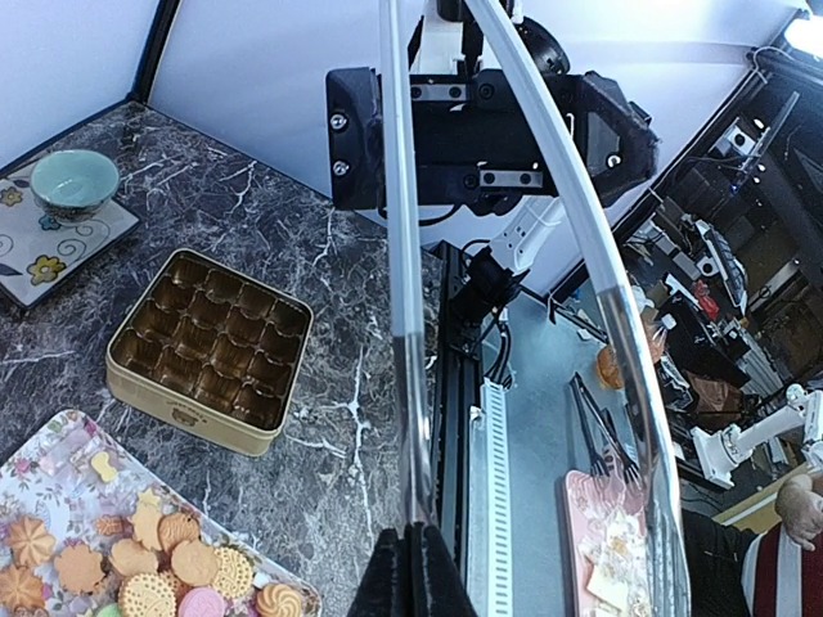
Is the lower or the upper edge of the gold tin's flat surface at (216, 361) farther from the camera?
the upper edge
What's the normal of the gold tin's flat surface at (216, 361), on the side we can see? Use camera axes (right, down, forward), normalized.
x=0.51, y=-0.61, z=-0.61
